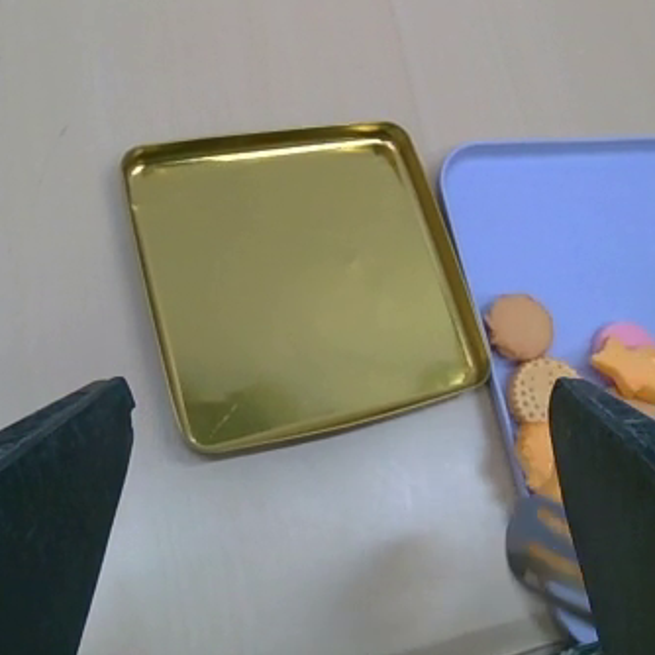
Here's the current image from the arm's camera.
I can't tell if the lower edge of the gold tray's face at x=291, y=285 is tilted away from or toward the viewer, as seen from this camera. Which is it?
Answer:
Toward the viewer.
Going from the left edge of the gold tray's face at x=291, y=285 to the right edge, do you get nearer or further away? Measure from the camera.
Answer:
Further away.
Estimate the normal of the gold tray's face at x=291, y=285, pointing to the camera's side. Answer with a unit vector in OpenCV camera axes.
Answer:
(0.23, -0.34, -0.91)
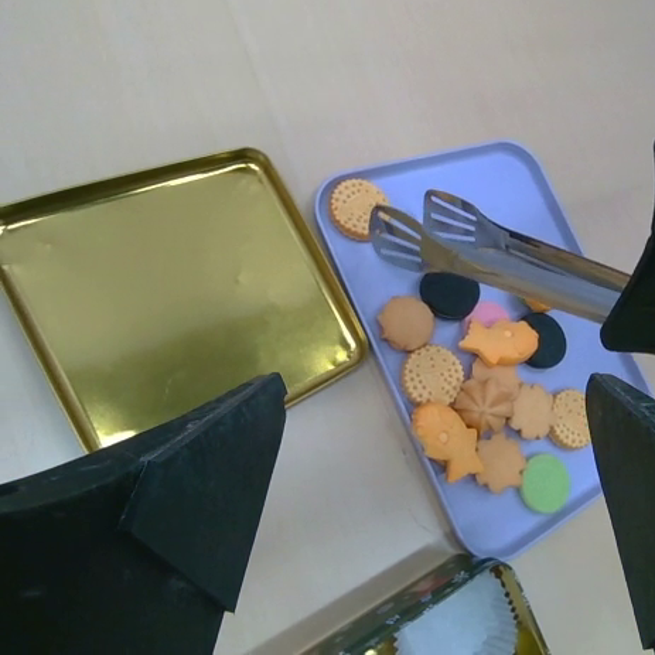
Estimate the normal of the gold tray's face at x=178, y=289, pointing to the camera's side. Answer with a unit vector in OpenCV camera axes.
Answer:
(0.22, -0.28, -0.94)
